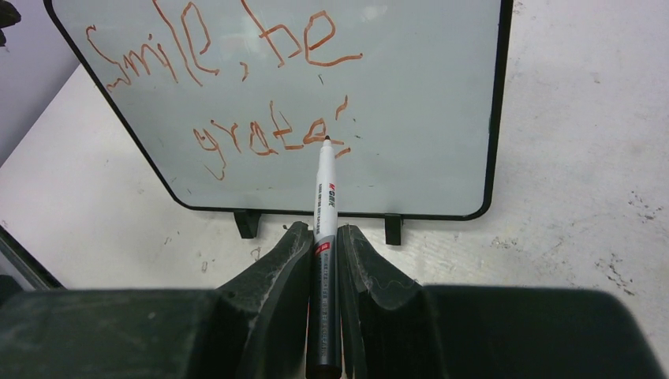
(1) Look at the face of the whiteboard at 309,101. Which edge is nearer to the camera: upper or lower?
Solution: the upper edge
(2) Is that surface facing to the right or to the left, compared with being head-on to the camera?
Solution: to the left
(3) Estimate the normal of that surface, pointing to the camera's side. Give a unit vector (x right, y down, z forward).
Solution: (-0.25, 0.66, -0.71)
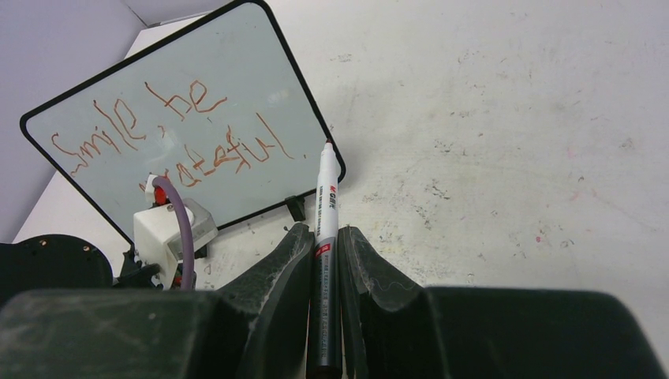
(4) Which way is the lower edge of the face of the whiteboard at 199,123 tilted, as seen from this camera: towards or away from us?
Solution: away from us
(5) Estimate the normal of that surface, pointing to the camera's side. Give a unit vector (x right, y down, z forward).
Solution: (0.02, 0.53, -0.85)
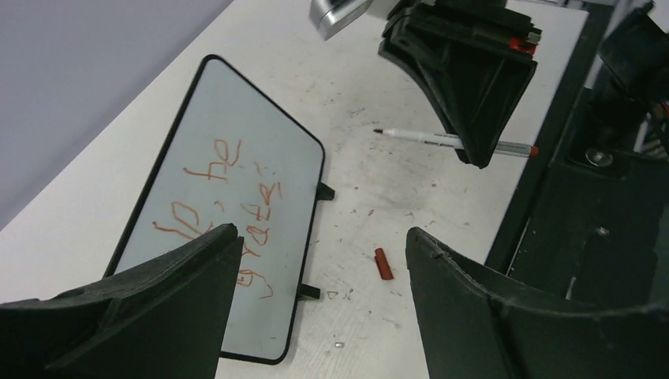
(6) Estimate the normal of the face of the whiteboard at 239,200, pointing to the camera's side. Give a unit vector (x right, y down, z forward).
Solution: (0.79, -0.17, -0.59)
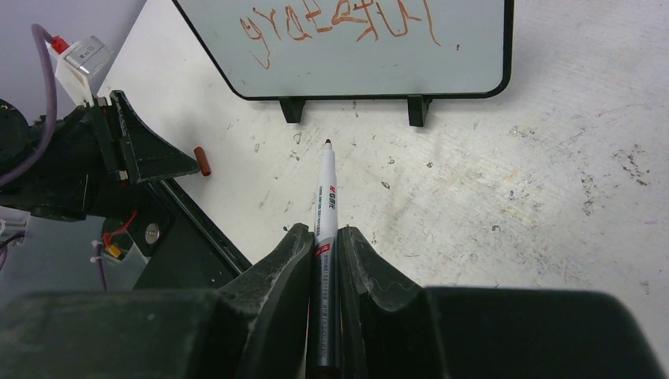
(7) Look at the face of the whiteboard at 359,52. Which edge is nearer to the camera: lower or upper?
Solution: the upper edge
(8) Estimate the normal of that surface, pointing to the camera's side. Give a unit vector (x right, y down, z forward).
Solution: (-0.40, 0.78, -0.49)
